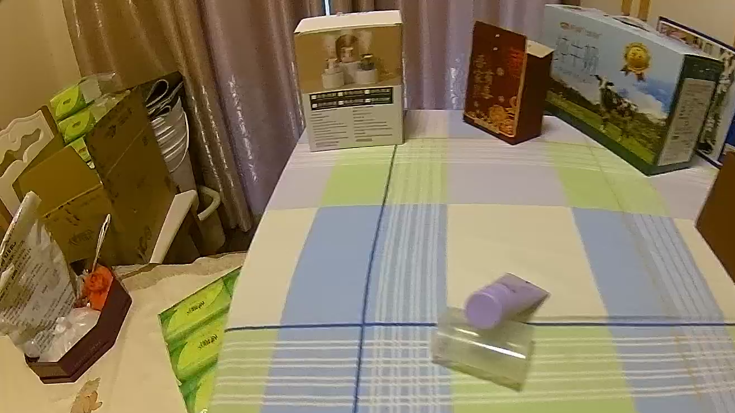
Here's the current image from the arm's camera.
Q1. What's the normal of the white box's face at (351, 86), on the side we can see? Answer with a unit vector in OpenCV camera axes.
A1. x=-0.01, y=0.57, z=-0.82

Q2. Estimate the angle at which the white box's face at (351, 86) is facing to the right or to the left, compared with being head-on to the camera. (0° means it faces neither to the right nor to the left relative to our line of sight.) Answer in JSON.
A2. {"direction": "left", "degrees": 3}

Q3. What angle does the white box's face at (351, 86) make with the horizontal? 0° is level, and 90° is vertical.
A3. 90 degrees

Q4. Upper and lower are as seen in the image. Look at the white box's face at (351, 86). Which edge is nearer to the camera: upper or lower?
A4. the upper edge

